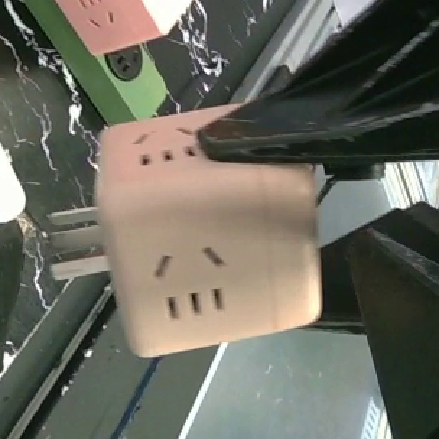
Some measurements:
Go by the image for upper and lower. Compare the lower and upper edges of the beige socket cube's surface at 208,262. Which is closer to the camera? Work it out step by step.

Normal (right, down, forward): [0.17, 0.50, -0.85]
Result: Upper.

